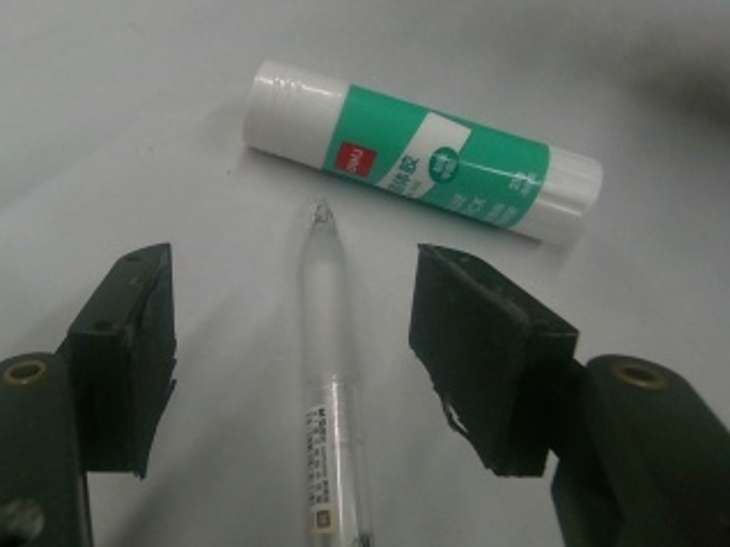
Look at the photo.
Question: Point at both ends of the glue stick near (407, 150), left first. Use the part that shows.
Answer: (249, 97) and (589, 211)

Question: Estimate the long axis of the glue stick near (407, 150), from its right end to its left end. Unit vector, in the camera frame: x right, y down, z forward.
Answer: (-0.93, -0.34, -0.15)

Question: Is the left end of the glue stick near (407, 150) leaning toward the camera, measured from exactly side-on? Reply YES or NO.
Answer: YES

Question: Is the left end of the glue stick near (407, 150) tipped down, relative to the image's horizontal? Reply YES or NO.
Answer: NO

